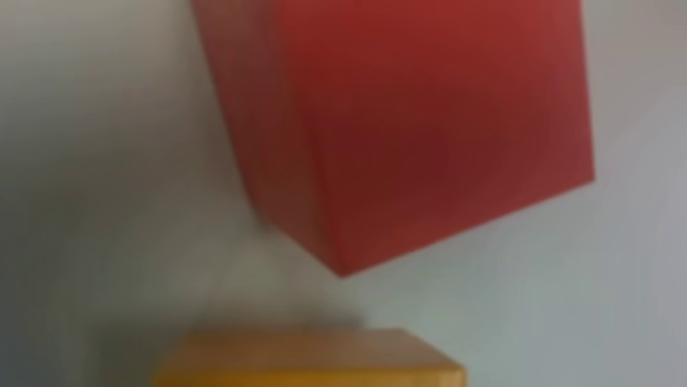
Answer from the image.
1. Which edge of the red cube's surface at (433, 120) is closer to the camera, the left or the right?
left
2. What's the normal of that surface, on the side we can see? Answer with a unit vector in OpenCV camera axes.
[0.37, 0.17, -0.91]
